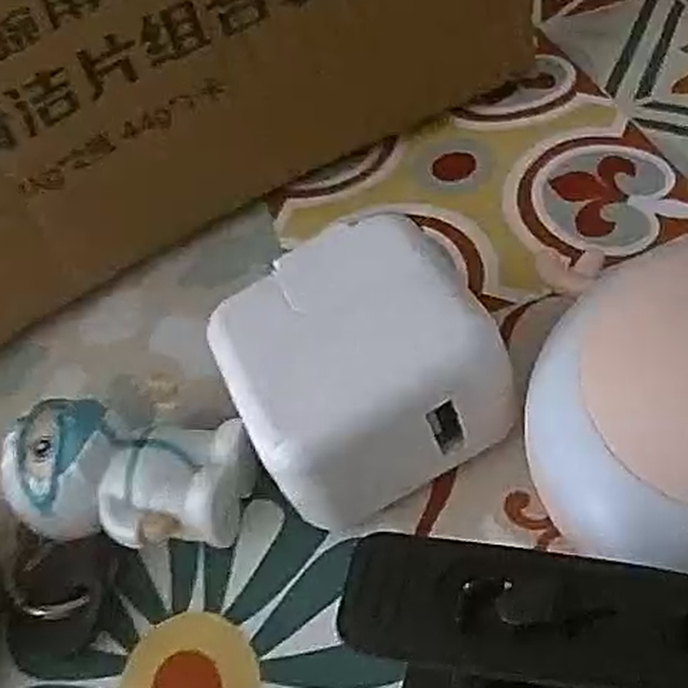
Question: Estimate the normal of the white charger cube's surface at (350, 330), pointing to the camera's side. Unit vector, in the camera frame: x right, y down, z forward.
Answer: [-0.31, -0.58, -0.75]

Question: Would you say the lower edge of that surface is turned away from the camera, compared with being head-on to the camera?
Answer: no

